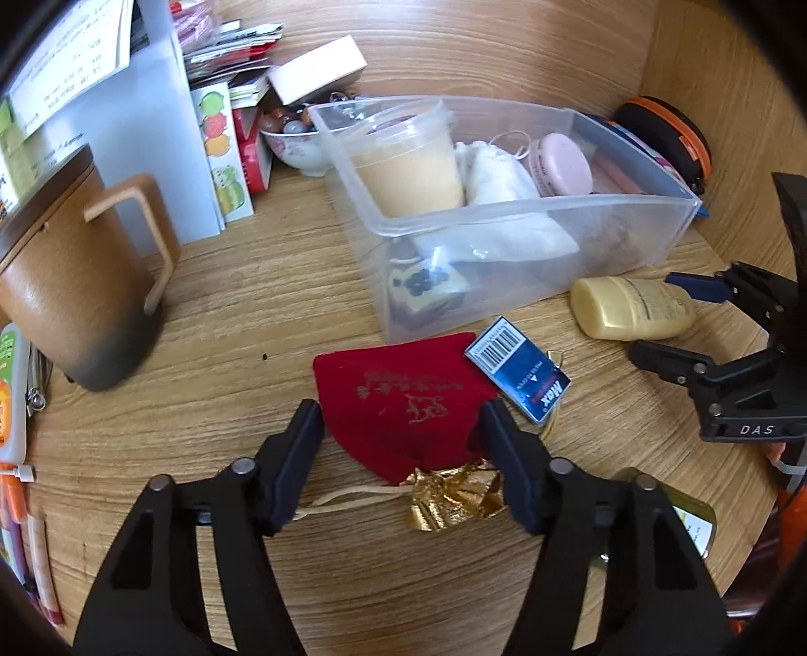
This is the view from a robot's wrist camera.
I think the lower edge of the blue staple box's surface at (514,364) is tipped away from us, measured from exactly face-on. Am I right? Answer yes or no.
no
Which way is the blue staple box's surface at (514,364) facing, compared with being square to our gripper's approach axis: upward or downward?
up
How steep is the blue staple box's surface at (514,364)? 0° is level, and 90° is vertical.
13°
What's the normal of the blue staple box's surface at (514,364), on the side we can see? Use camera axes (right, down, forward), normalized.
(-0.05, -0.41, -0.91)
